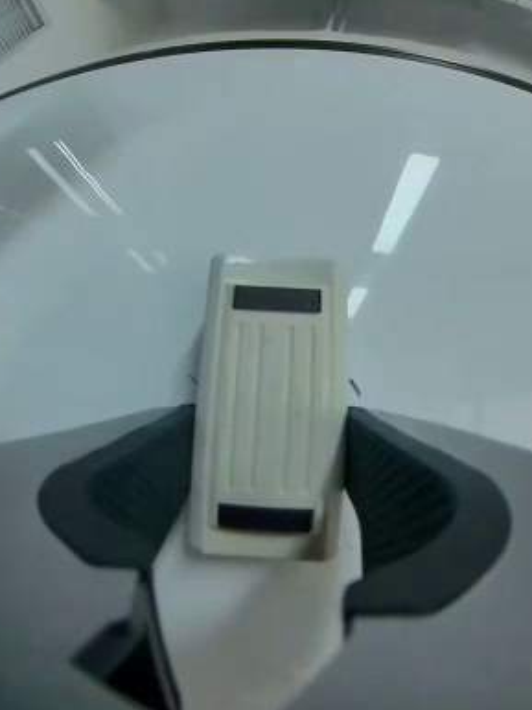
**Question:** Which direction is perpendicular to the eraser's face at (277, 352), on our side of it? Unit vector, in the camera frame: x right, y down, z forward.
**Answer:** (-0.03, -0.05, -1.00)

